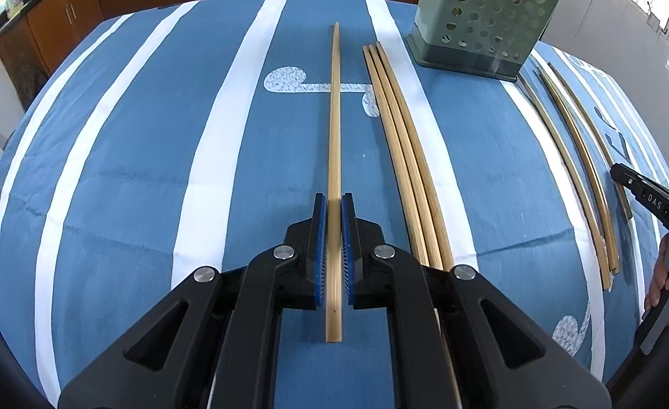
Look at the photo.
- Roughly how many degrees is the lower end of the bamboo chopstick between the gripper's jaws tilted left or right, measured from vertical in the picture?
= 1° left
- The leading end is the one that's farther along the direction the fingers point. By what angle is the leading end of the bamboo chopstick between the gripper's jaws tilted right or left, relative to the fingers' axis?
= 1° right
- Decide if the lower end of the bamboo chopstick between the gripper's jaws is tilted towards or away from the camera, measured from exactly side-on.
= Towards the camera
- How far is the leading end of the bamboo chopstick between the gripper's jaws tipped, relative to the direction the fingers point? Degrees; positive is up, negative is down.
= 34
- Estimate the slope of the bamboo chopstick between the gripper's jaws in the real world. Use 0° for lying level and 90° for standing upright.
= 1°
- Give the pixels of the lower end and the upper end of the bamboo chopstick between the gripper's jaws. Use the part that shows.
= (333, 342) and (336, 22)
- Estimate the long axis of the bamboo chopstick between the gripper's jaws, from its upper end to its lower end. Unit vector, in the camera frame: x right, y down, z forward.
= x=-0.01, y=0.90, z=-0.43
